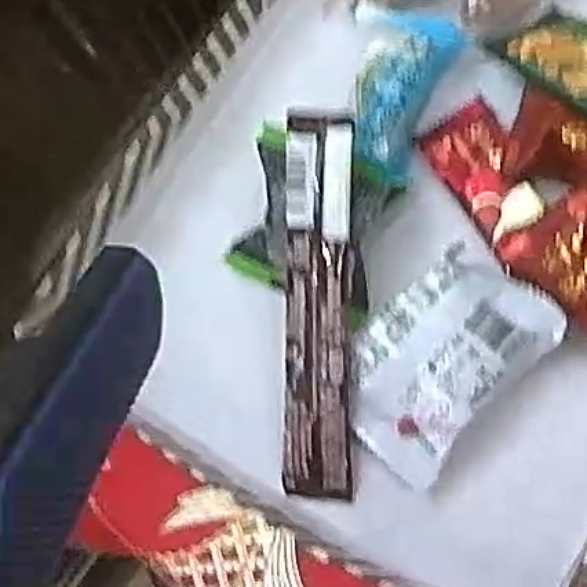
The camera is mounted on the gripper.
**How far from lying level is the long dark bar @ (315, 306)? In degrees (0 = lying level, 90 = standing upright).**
17 degrees

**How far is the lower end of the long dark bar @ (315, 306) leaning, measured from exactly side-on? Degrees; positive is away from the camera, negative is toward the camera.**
4

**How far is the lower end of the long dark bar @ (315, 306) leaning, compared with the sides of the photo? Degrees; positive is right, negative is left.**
0

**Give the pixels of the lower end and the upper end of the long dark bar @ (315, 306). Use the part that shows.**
(317, 499) and (319, 113)

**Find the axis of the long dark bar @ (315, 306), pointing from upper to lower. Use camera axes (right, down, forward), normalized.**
[-0.02, 1.00, 0.05]

